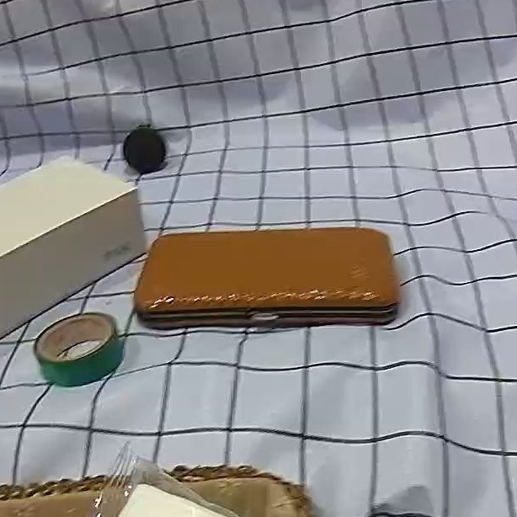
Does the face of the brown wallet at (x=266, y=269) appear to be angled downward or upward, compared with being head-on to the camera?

up

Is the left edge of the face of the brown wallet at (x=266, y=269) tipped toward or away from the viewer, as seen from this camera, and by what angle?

8° away

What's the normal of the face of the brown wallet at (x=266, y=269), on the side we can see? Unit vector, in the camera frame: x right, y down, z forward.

[-0.10, -0.81, -0.58]

